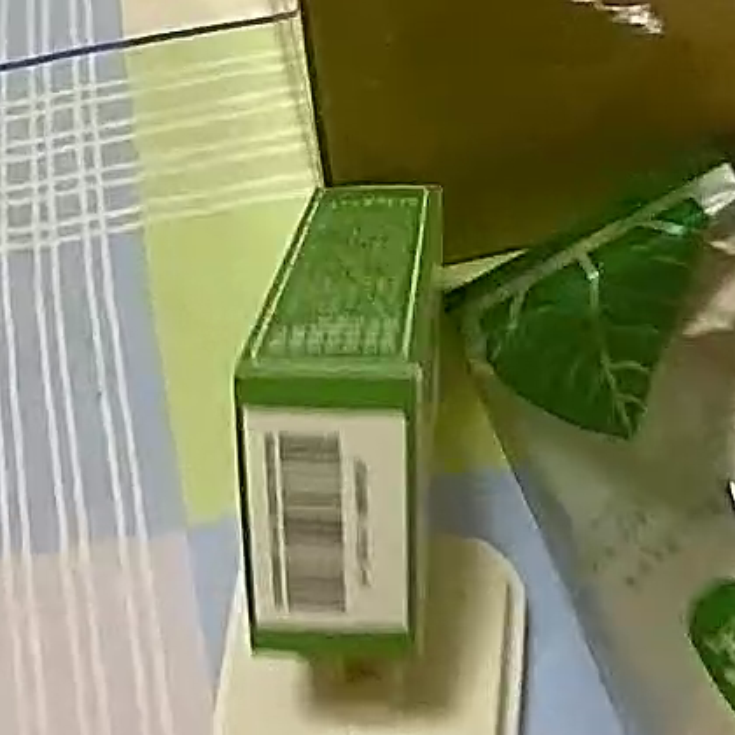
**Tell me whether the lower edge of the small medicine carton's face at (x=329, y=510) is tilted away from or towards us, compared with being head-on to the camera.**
away

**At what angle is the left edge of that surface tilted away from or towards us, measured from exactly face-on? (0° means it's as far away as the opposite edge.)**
3 degrees away

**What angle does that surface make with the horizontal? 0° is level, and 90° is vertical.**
53 degrees

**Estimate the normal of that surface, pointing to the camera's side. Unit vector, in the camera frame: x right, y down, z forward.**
x=-0.02, y=0.38, z=-0.92

